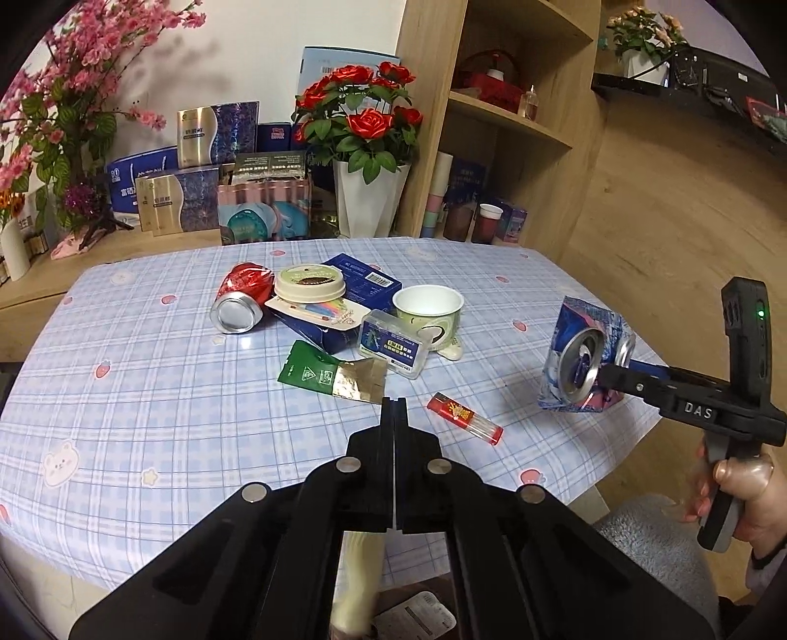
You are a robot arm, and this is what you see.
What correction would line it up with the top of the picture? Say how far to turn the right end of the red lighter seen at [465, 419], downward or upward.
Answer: Turn it up by 29°.
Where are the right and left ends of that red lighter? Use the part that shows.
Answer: [501, 438] and [430, 399]
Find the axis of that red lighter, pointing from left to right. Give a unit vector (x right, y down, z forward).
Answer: (0.85, 0.47, -0.22)
